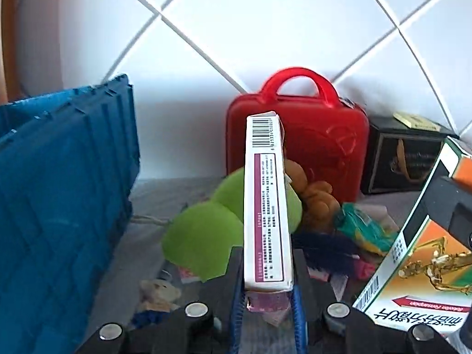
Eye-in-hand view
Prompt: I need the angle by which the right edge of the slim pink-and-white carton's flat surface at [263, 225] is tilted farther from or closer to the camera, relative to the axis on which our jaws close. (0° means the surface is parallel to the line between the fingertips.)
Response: 0°.

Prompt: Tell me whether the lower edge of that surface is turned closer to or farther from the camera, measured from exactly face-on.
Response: Closer.

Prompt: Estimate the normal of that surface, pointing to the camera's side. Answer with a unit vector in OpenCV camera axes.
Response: x=-0.05, y=-0.68, z=-0.73

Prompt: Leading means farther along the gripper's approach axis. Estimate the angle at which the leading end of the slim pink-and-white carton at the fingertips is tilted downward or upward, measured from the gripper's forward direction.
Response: 34° up.

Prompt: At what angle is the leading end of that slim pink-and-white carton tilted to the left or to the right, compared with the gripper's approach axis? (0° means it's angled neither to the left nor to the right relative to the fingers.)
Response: 0°.

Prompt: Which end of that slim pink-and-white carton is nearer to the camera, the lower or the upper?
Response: Lower.

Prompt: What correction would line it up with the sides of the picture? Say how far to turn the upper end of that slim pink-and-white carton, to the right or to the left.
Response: Turn it 1° right.

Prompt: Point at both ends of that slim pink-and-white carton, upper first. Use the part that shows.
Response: [264, 112] and [267, 293]

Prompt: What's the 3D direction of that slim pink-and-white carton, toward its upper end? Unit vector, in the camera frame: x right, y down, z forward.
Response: x=0.06, y=-0.74, z=0.67

